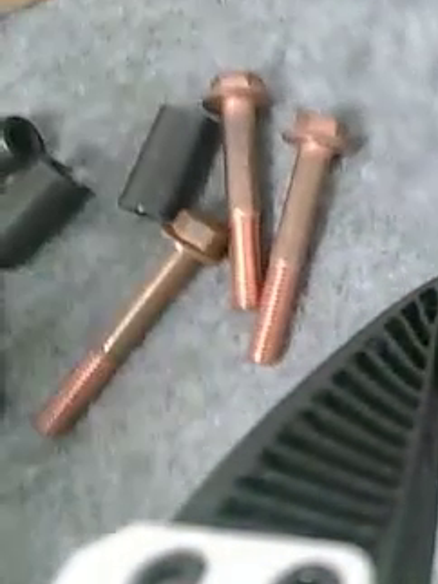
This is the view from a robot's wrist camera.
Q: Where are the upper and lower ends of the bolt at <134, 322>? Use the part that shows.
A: <215, 220> and <46, 436>
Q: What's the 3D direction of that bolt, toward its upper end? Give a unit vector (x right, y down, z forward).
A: [0.56, -0.80, -0.22]
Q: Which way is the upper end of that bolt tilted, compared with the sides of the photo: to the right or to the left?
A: right
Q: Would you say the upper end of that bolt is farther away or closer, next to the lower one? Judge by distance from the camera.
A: closer
